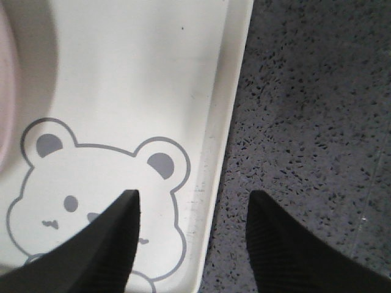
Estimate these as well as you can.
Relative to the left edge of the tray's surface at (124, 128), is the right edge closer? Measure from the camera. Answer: Yep
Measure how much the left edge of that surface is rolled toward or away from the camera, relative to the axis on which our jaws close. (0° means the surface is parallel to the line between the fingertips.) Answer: Away from the camera by 5°
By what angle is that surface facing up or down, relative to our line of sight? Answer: Down by 5°
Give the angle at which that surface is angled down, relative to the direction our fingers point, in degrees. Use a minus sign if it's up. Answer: -15
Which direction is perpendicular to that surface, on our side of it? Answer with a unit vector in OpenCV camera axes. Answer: [-0.07, 0.14, -0.99]
